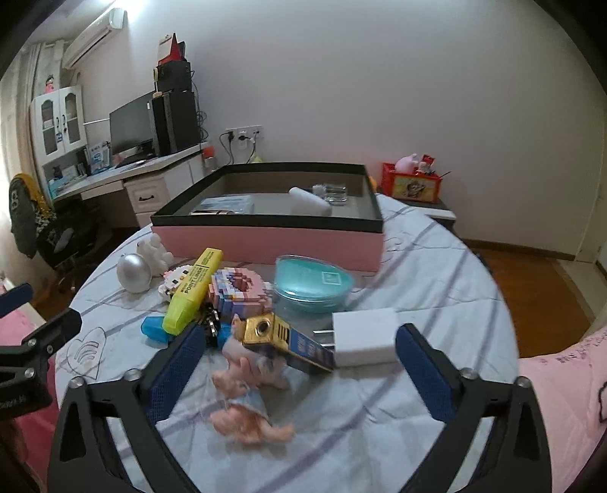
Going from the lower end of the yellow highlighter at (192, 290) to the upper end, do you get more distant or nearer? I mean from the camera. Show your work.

Ends: upper (216, 247); lower (171, 334)
Axis, lower to upper (right, down, forward): [0.05, -0.57, 0.82]
Result: more distant

